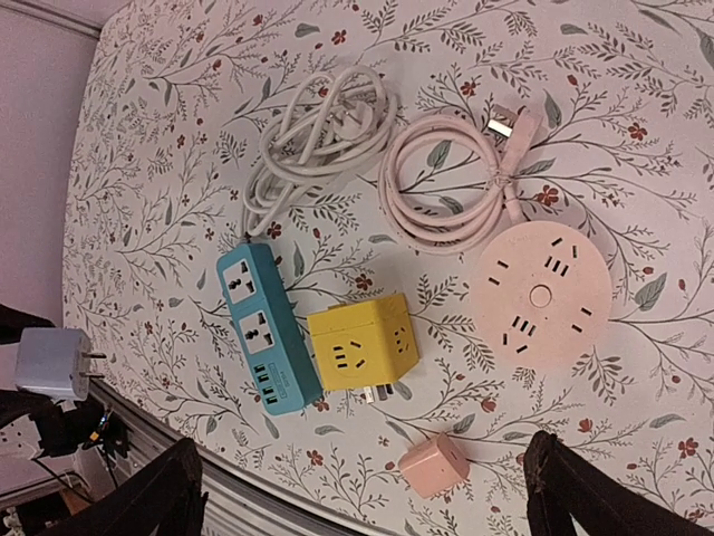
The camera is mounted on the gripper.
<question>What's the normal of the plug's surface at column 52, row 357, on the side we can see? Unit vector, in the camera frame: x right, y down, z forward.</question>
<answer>x=0.23, y=-0.55, z=-0.80</answer>
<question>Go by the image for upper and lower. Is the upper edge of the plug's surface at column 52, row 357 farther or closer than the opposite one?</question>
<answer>farther</answer>
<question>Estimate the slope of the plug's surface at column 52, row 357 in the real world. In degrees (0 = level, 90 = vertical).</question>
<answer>53°</answer>
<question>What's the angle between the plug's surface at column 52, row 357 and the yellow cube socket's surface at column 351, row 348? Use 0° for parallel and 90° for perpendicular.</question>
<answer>52°</answer>
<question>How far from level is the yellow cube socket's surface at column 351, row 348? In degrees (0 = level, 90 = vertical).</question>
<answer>0°</answer>
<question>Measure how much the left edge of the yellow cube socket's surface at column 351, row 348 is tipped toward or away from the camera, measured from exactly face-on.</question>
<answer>27° away from the camera</answer>
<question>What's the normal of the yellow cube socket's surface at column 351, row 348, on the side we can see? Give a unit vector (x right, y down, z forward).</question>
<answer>x=-0.43, y=0.02, z=-0.90</answer>
